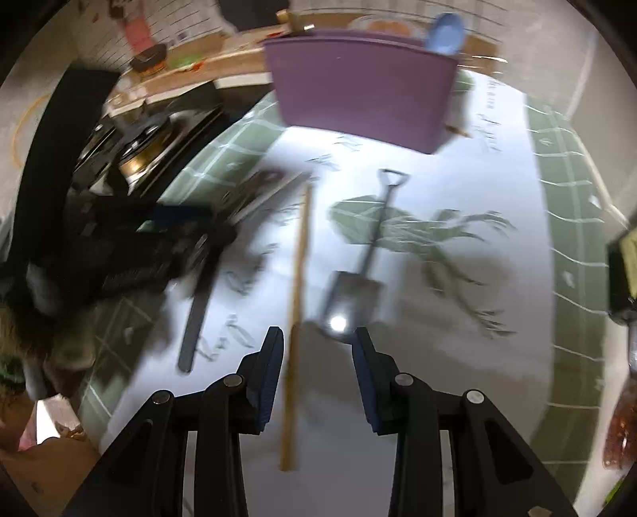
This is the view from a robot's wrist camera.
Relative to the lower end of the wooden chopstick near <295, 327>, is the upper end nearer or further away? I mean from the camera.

Further away.

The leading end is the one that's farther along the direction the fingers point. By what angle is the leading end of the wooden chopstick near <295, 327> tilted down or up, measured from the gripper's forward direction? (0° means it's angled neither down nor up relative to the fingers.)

Up by 50 degrees.

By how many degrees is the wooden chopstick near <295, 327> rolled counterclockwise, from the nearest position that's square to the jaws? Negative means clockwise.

-4

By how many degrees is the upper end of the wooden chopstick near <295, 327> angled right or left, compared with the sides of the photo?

Right by 5 degrees.

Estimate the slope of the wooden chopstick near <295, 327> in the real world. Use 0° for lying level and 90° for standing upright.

0 degrees.

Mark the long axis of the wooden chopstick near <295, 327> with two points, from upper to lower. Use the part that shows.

<308, 181> and <285, 471>

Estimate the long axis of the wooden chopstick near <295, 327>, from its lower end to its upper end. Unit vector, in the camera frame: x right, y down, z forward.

[0.05, -0.89, 0.46]

